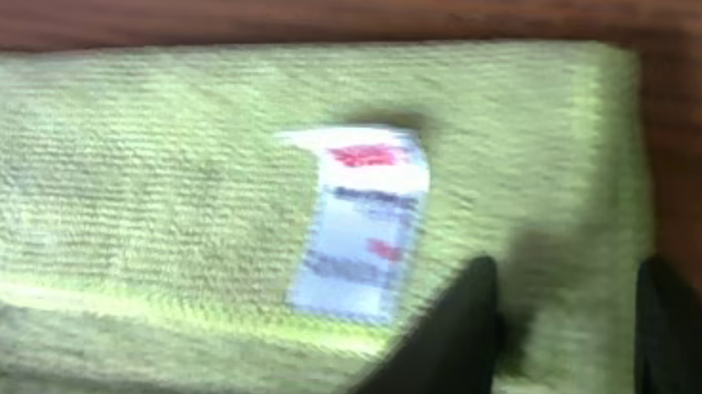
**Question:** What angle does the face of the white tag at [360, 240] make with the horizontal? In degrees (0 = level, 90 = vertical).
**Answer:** 6 degrees.

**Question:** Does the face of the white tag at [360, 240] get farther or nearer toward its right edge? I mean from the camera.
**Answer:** Nearer.

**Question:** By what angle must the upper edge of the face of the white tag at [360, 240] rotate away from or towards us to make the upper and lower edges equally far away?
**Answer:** Turn it 3 degrees towards us.

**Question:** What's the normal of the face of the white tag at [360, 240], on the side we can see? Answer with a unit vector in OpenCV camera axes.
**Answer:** x=-0.61, y=-0.10, z=-0.79

